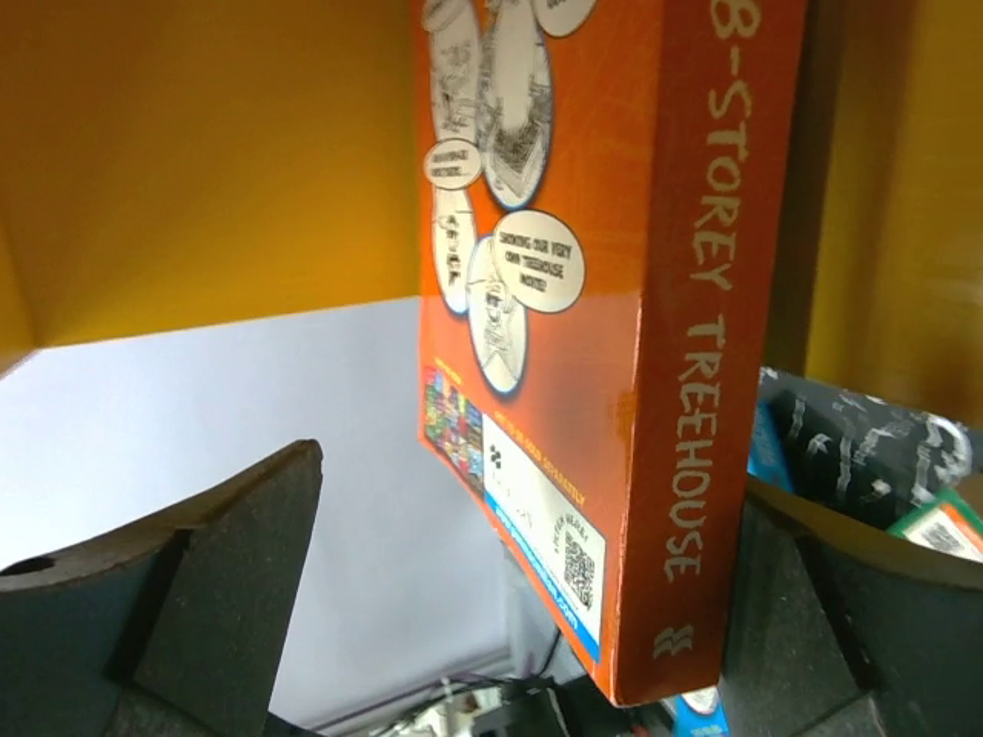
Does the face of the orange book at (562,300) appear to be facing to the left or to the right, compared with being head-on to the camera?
Left
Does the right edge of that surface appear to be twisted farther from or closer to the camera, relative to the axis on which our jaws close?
Closer
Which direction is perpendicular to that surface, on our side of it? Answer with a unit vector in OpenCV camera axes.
x=-0.93, y=0.11, z=-0.34
